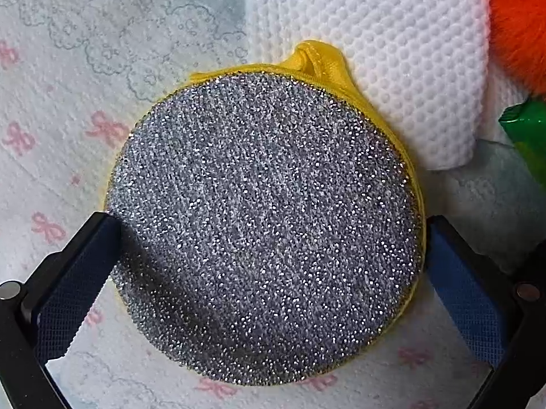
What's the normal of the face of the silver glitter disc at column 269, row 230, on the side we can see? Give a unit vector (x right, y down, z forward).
[-0.11, 0.16, -0.98]

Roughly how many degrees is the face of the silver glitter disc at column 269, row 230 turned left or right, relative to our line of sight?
7 degrees left

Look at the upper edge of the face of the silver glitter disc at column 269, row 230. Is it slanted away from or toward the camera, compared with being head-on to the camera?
toward

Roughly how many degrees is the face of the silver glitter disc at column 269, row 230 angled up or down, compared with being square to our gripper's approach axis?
20 degrees up

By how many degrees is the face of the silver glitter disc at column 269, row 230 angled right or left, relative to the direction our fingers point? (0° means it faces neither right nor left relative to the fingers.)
8 degrees left

